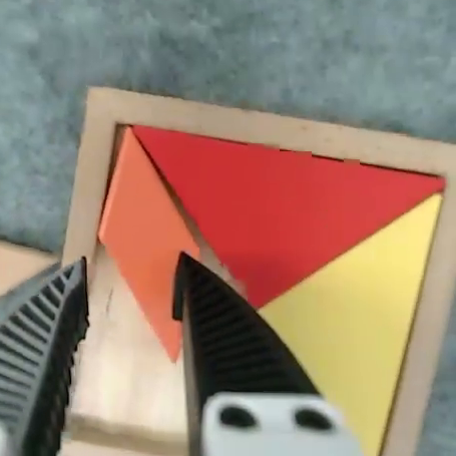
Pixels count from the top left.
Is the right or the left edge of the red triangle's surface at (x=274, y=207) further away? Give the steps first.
Normal (right, down, forward): (0.14, 0.08, -0.99)
Result: The right edge

